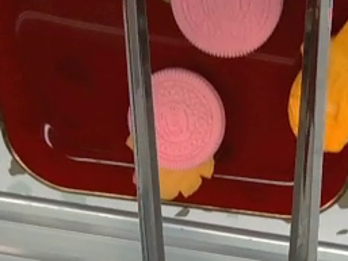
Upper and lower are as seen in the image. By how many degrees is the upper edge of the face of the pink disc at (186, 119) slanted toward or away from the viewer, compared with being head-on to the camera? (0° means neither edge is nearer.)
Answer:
Toward by 5 deg.
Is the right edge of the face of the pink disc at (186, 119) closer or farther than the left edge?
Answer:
Closer.
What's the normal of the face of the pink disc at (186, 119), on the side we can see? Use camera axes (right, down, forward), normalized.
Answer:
x=-0.29, y=0.11, z=-0.95
